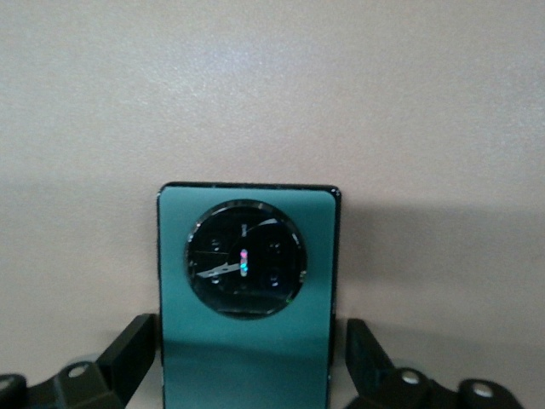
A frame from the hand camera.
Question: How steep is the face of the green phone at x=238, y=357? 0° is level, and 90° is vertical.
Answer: 2°

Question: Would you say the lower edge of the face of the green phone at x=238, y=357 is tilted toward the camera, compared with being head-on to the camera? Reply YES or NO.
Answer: NO

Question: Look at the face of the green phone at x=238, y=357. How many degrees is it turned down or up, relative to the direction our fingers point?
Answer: Down by 2°

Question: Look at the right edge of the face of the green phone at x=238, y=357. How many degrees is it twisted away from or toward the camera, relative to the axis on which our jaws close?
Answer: Toward the camera by 2°

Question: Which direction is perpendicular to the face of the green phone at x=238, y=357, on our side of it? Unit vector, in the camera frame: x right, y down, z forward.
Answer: x=-0.04, y=0.14, z=-0.99

